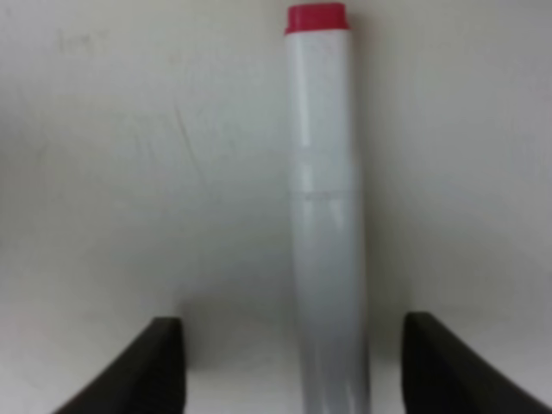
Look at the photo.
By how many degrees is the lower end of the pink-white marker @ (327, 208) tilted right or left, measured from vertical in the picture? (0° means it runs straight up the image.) 3° right.
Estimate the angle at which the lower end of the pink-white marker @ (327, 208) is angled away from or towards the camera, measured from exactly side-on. 10° away from the camera.
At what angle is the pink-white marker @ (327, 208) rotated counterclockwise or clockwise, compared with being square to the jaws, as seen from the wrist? 3° counterclockwise.
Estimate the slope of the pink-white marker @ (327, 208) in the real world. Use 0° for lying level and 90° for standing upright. 3°.
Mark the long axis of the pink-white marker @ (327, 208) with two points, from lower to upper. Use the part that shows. (337, 413) and (317, 2)
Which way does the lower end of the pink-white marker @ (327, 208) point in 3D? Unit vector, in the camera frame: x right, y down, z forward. [0.06, 0.99, 0.14]
